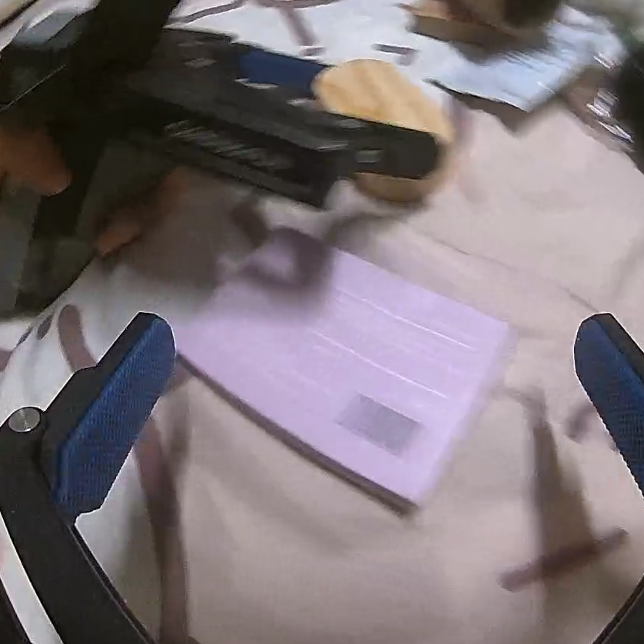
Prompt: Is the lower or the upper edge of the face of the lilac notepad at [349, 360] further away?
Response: Upper

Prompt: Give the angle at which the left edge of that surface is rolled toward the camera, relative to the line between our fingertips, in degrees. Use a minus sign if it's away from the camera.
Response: -3

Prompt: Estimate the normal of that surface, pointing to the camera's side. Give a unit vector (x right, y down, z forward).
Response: x=-0.15, y=-0.45, z=-0.88

